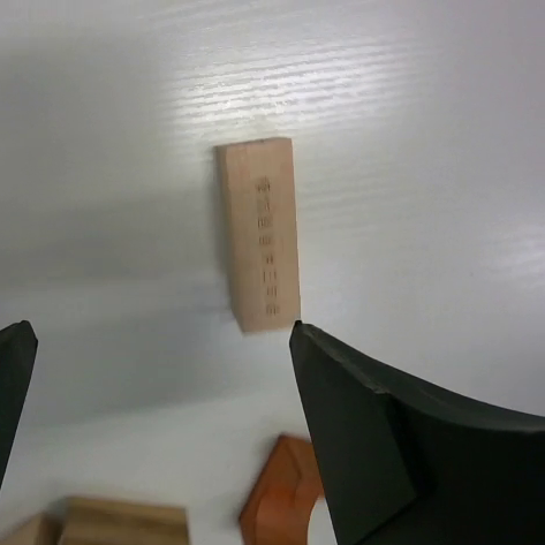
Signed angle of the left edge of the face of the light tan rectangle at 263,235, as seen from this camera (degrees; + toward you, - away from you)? 16
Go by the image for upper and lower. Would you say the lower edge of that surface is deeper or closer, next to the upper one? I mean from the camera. deeper
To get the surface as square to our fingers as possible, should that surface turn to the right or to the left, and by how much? turn it 6 degrees left
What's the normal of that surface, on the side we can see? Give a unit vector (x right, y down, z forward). [0.28, 0.32, -0.91]
